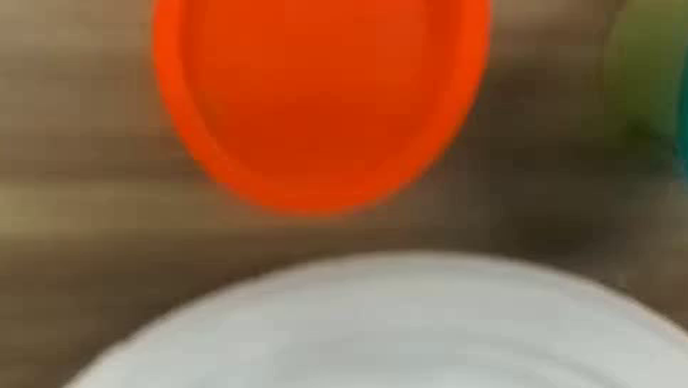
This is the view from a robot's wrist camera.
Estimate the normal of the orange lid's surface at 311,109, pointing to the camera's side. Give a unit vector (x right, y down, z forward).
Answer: (0.15, 0.15, -0.98)
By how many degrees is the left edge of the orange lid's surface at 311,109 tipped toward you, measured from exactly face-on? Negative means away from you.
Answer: 7
